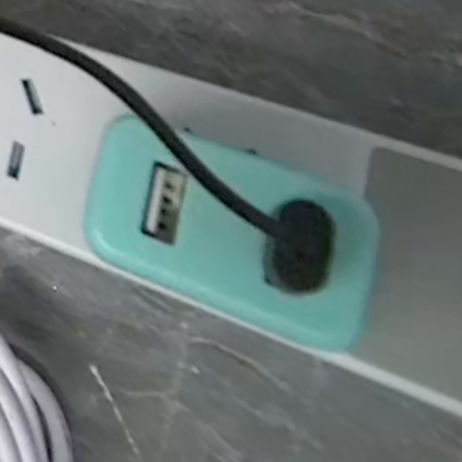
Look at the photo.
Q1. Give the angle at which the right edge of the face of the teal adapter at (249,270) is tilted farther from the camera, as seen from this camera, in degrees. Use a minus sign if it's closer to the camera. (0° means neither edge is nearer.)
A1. 5

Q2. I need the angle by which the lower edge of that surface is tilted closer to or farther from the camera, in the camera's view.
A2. Closer to the camera by 11°.

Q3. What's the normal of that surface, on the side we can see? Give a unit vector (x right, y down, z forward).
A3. [0.07, -0.22, -0.97]

